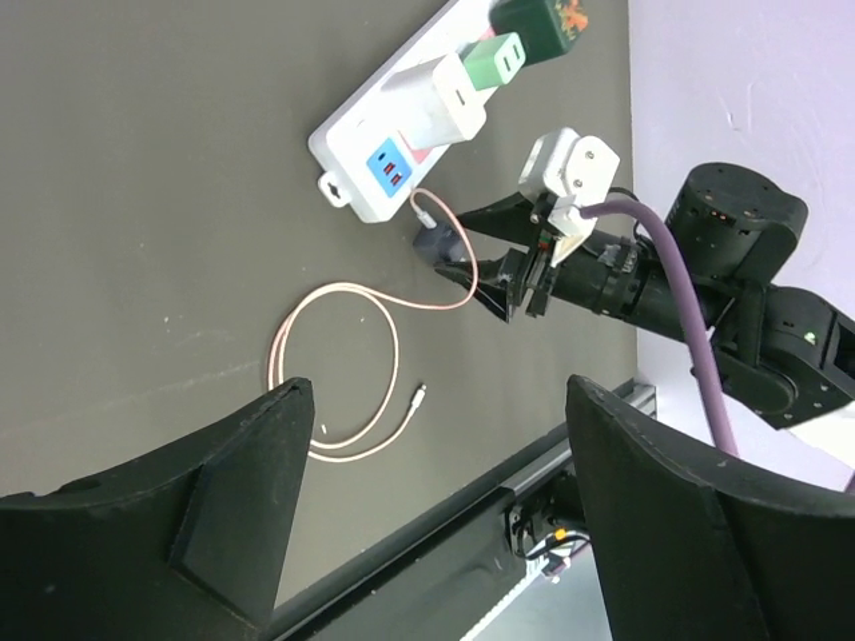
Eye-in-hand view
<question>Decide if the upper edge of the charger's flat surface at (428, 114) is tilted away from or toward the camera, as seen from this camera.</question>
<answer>toward</answer>
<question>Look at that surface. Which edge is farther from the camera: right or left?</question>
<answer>left</answer>
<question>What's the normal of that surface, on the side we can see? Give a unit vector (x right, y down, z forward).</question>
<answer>(-0.50, 0.77, -0.39)</answer>
